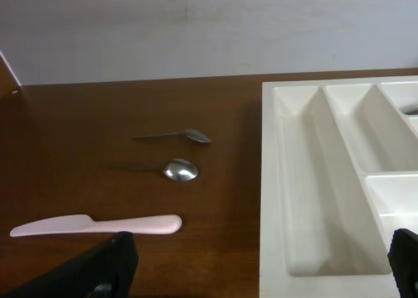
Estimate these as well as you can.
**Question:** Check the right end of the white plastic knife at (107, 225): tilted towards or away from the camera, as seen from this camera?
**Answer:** Towards.

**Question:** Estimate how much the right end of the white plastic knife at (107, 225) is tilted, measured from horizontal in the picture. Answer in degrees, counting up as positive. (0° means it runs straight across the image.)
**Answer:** 0

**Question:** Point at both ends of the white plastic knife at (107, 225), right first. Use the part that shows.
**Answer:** (181, 225) and (12, 226)

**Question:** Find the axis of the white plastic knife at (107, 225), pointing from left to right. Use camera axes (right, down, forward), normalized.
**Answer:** [0.96, -0.02, -0.26]

